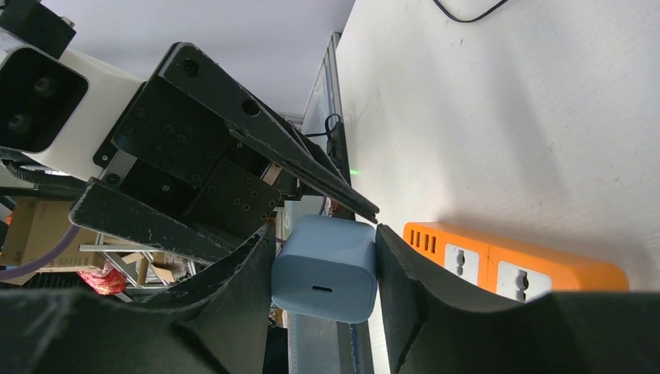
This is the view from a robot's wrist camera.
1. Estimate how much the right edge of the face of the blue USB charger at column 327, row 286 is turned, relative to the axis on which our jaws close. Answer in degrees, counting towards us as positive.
6
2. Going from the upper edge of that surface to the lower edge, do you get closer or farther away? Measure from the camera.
farther away
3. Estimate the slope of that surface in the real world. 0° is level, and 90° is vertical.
67 degrees
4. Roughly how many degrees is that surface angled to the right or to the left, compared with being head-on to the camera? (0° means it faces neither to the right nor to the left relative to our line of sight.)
8 degrees left
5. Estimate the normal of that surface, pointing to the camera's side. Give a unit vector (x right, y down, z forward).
x=-0.12, y=0.22, z=-0.97
